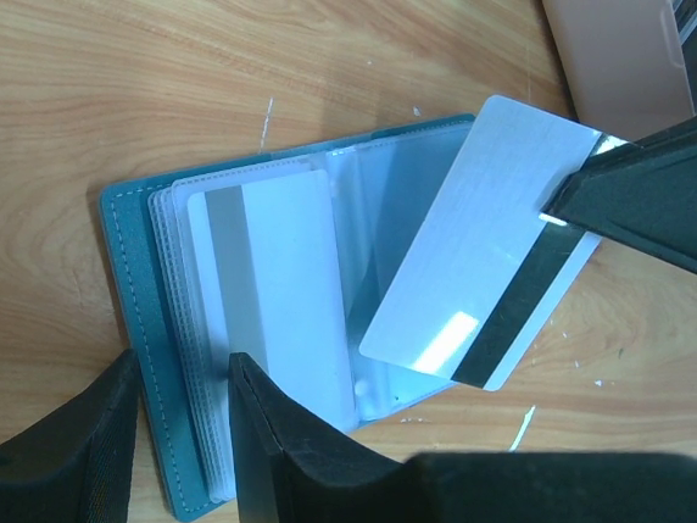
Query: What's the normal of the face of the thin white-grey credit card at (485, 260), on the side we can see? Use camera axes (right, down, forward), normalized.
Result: (0.19, 0.33, -0.92)
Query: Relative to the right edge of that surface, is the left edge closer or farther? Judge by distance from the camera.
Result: closer
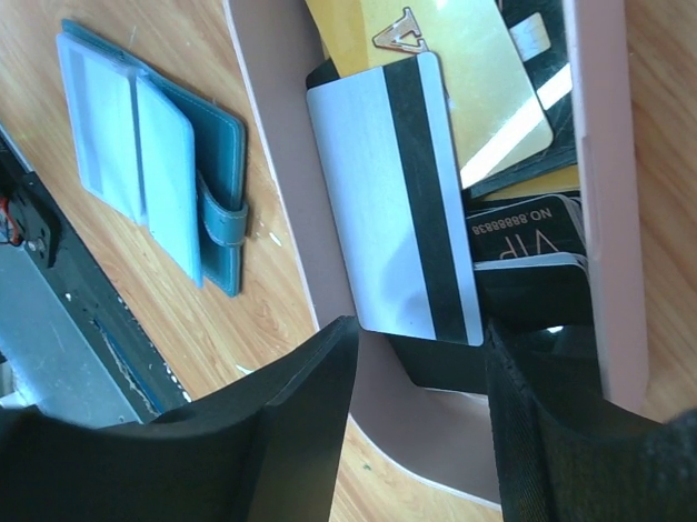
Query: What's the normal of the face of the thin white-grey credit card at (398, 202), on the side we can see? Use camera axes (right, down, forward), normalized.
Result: (-0.67, 0.32, -0.67)
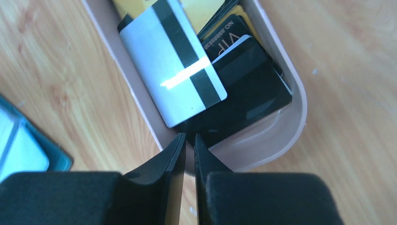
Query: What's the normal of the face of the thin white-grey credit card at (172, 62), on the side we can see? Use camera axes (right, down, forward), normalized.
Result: (-0.25, 0.18, -0.95)
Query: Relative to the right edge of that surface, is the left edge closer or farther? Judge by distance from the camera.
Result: farther
